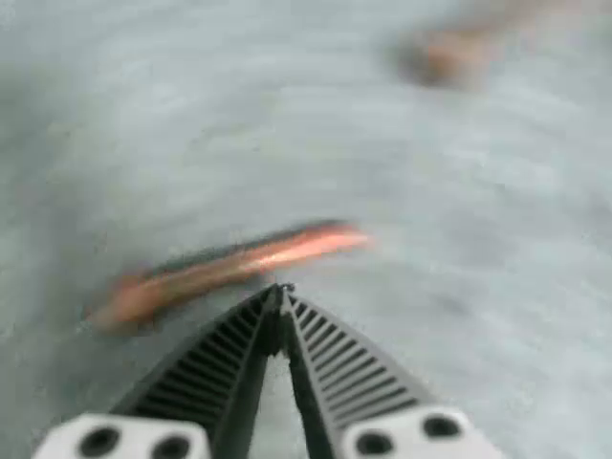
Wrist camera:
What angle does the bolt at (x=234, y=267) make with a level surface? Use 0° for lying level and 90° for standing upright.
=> 0 degrees
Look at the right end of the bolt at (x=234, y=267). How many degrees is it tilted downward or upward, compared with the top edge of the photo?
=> 17 degrees up
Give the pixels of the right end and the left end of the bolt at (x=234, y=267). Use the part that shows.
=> (x=363, y=226) and (x=88, y=312)
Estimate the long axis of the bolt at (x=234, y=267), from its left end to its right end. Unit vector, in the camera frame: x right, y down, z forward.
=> [0.95, -0.30, -0.06]
